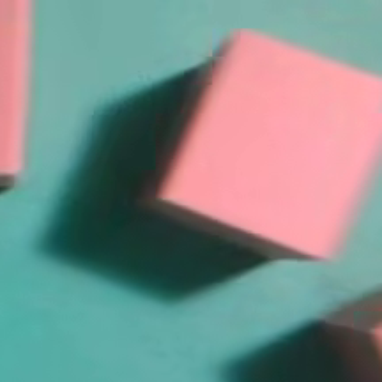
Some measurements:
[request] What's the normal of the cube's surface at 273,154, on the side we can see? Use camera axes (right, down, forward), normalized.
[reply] x=0.19, y=-0.05, z=-0.98
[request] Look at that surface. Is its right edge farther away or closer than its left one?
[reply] farther away
